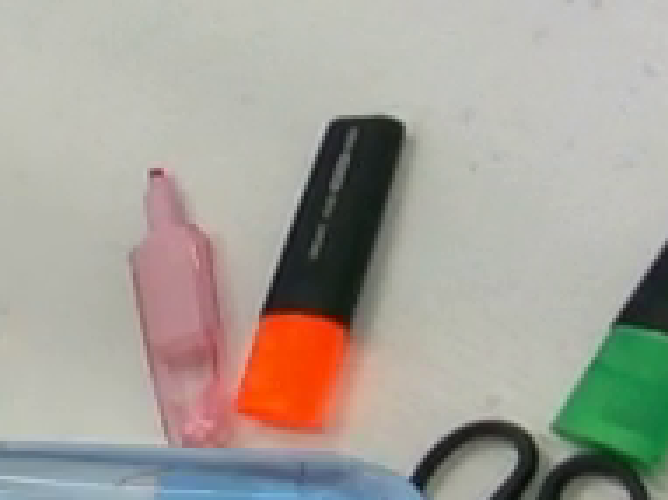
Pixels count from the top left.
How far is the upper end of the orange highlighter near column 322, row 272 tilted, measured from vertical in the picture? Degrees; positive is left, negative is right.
-19
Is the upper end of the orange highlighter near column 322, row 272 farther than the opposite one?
Yes.
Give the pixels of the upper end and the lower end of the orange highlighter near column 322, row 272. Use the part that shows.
column 374, row 114 and column 271, row 424
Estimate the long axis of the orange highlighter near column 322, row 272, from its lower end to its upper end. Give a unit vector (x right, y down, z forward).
(0.25, -0.88, 0.39)
